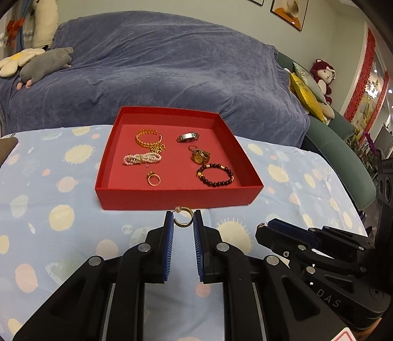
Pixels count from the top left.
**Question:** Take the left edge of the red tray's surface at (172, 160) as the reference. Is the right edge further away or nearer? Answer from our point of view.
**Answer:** further away

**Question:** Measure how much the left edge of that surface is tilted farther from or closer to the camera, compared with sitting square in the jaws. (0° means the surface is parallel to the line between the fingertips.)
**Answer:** 9 degrees closer

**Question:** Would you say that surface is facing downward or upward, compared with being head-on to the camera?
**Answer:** up

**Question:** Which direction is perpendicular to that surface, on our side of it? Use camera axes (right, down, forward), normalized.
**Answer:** x=0.23, y=-0.69, z=-0.68

